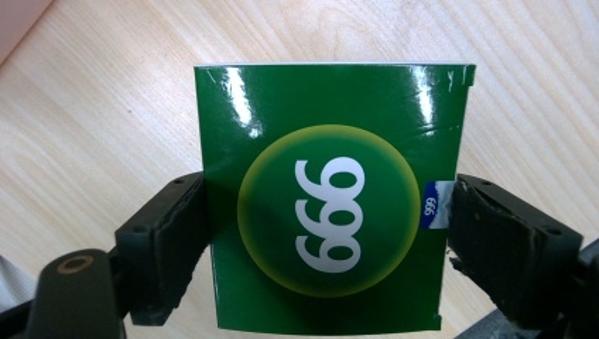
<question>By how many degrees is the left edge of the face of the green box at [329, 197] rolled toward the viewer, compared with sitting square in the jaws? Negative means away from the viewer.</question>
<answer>-2</answer>
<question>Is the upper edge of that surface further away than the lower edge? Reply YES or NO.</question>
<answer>NO</answer>
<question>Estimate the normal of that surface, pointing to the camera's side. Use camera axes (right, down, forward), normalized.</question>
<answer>[-0.03, 0.24, -0.97]</answer>
